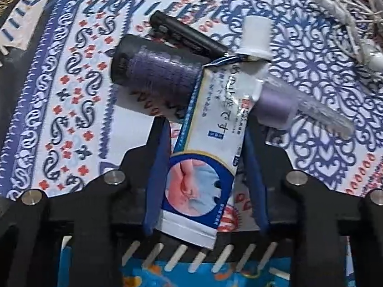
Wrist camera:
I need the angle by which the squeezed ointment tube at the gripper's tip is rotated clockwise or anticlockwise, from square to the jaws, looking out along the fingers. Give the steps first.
Ends: upper [232, 53]; lower [184, 242]
Axis, lower to upper (right, down, forward): (0.25, -0.97, 0.03)
Fingers: (0.04, -0.55, 0.83)
Result: Clockwise by 17°.
